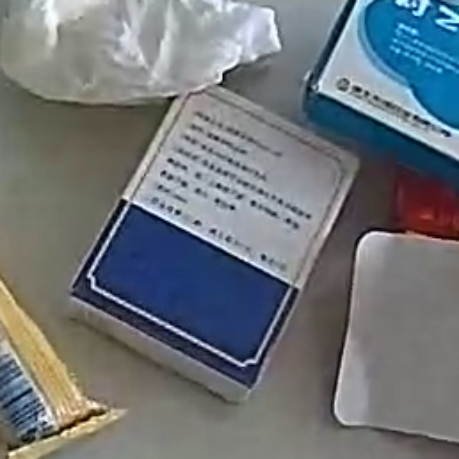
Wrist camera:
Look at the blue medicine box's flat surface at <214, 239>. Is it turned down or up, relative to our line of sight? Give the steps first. Normal (right, down, forward): x=0.18, y=-0.35, z=-0.92
Result: Up.
